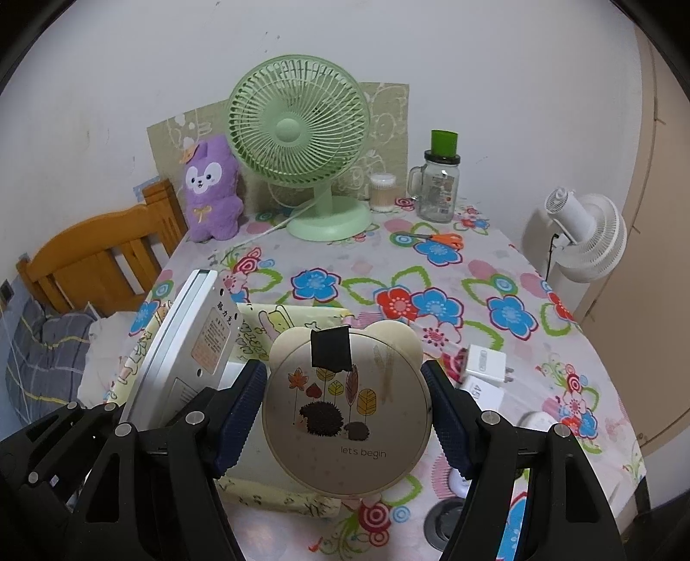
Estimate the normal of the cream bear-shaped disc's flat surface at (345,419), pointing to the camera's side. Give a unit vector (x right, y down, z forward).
x=-0.24, y=-0.40, z=-0.88
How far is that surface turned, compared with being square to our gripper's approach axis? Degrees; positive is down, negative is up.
-36
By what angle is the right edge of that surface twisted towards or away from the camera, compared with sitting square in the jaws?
towards the camera by 15 degrees
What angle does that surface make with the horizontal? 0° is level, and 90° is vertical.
28 degrees
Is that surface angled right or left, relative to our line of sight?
left
